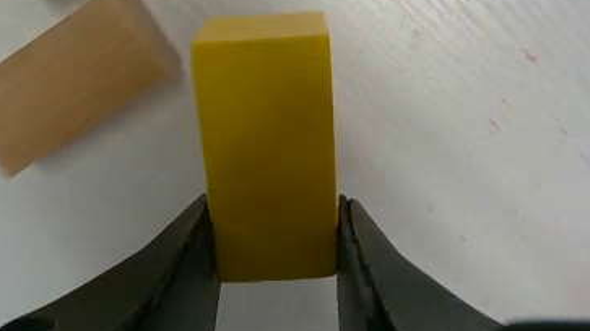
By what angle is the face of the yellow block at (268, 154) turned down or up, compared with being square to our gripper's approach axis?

up by 32°

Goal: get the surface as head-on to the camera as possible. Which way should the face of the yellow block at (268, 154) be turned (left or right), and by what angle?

turn it left by 1°

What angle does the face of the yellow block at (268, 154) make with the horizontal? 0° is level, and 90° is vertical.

4°

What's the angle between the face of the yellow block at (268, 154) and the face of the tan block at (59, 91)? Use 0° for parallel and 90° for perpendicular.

5°

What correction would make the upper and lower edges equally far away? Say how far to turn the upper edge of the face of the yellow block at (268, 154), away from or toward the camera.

turn it away from the camera by 20°

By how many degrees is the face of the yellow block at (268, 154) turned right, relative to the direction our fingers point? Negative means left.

5

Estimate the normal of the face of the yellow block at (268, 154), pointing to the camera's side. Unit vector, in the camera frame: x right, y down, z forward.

x=0.06, y=0.36, z=-0.93

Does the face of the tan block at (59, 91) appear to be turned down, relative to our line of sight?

yes

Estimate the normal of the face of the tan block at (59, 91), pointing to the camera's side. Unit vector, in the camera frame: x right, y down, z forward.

x=-0.02, y=0.30, z=-0.95

